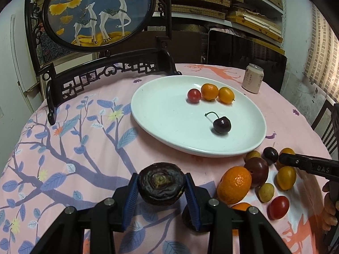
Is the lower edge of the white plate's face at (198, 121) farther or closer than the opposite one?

closer

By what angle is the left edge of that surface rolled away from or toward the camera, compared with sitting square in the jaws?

0 degrees

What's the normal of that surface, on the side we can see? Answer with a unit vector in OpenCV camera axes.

(0.05, -0.76, -0.65)

